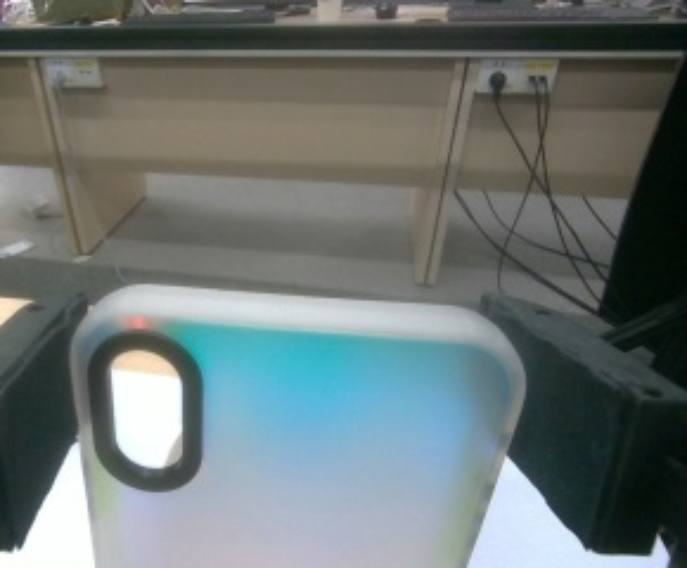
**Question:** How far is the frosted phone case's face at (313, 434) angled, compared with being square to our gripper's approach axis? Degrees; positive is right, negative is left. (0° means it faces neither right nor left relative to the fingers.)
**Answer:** -4

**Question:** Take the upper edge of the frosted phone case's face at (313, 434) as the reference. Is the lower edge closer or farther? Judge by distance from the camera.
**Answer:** Farther.

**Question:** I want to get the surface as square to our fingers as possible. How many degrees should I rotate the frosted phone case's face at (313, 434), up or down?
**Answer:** Turn it 2° up.

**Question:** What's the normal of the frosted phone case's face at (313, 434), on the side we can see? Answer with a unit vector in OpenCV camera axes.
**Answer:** (0.13, 0.34, -0.93)

